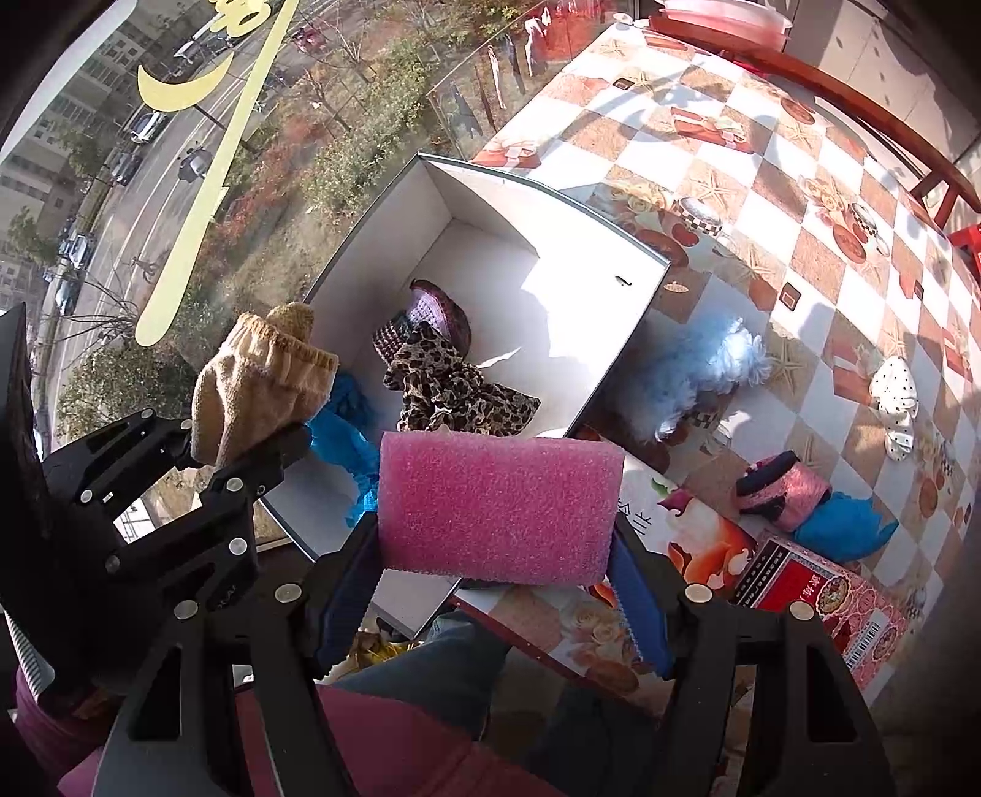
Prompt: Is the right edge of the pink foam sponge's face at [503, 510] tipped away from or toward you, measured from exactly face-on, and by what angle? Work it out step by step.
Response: Normal (right, down, forward): [-0.08, -0.06, -1.00]
Result: 3° toward

